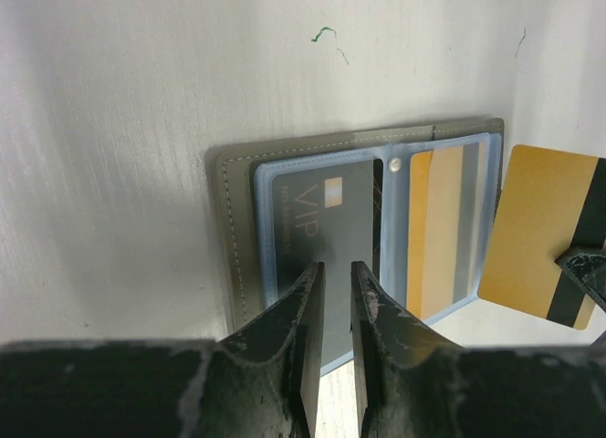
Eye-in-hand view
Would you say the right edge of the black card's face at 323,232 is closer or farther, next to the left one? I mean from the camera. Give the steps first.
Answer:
Normal (right, down, forward): x=0.54, y=0.23, z=-0.81
Result: Farther
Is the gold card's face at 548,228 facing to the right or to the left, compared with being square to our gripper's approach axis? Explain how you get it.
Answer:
Normal (right, down, forward): x=-0.58, y=0.25, z=-0.77
Fingers: x=0.05, y=-0.77, z=0.64
Result: Left
